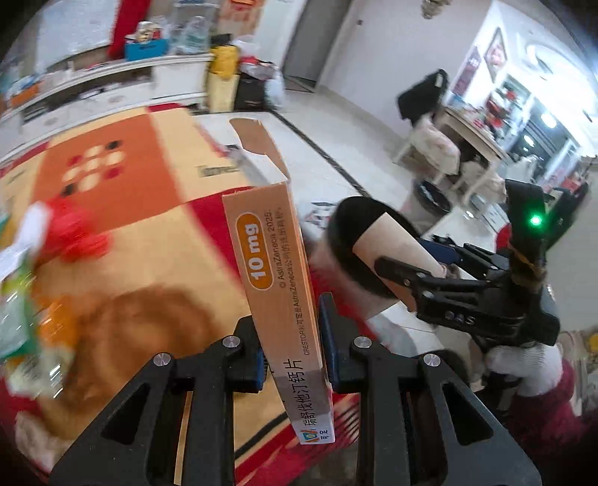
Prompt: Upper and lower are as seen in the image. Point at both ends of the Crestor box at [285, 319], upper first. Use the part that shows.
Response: [253, 188] and [322, 445]

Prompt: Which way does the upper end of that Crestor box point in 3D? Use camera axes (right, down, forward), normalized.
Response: x=-0.19, y=-0.95, z=-0.25

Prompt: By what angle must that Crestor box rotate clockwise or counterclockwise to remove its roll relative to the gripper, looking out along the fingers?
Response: turn it CW by 12°

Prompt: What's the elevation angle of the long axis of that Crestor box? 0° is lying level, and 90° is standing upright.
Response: 45°

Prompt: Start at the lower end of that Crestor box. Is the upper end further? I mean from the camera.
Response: no

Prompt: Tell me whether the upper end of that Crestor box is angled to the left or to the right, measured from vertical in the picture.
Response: left

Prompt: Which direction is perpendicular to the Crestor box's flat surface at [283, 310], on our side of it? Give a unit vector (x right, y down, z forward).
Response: x=0.03, y=0.25, z=-0.97

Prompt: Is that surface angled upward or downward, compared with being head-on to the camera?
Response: down

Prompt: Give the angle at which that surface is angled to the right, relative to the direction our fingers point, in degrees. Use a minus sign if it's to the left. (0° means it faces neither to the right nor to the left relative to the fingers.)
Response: 0

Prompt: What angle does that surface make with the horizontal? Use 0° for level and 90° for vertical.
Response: 56°

